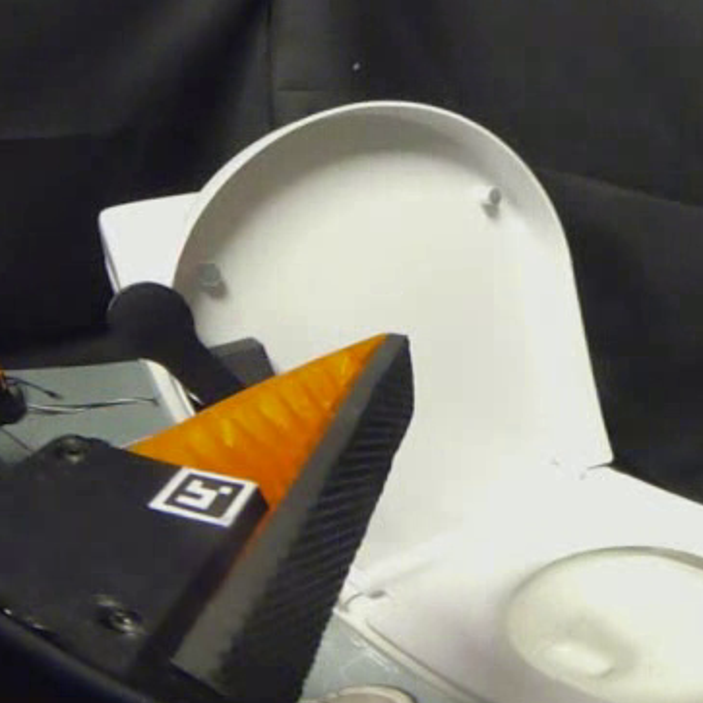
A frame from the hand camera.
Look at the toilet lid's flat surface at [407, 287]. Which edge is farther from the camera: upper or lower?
The lower edge

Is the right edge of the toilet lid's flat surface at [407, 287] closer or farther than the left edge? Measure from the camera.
Farther

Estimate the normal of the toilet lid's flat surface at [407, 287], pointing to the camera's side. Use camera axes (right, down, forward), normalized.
x=0.49, y=0.35, z=-0.80

